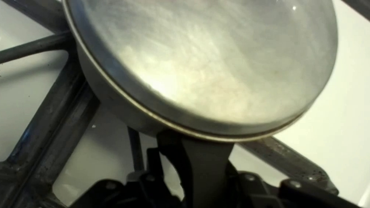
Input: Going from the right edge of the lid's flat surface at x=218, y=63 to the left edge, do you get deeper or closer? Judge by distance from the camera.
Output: closer
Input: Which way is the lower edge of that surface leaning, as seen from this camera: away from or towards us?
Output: towards
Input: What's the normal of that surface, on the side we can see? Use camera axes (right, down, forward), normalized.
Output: x=0.37, y=-0.15, z=-0.92
